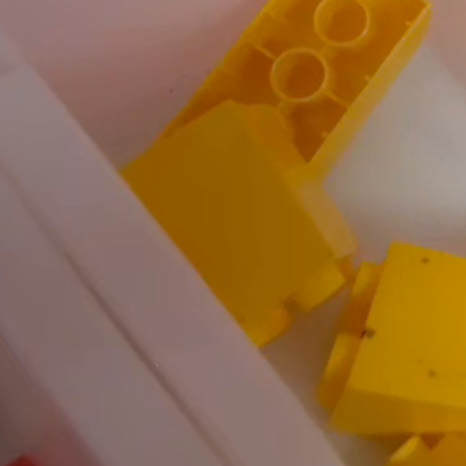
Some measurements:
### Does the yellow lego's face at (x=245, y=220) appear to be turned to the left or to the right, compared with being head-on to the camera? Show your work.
Normal (right, down, forward): [-0.20, 0.01, -0.98]
Result: to the left

